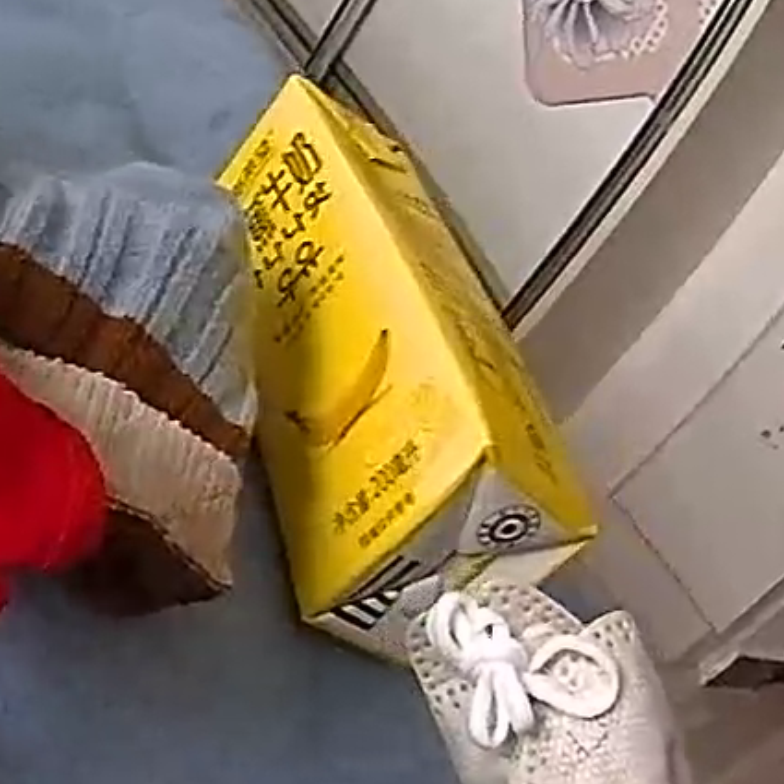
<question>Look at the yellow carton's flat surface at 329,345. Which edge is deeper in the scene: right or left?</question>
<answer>left</answer>
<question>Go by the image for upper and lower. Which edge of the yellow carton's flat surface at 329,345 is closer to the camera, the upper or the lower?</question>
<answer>lower</answer>
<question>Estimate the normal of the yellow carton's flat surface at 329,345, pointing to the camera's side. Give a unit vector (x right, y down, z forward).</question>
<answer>x=-0.66, y=-0.37, z=-0.65</answer>
